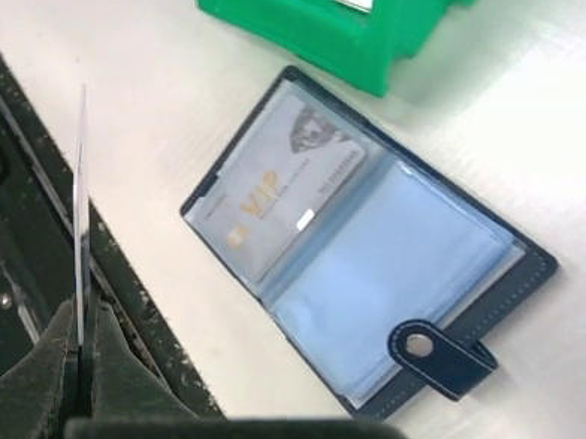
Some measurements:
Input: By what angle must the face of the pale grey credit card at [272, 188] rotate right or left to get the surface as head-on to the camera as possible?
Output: Turn it right by 29°.
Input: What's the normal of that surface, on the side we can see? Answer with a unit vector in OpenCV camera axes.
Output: (-0.46, -0.12, -0.88)
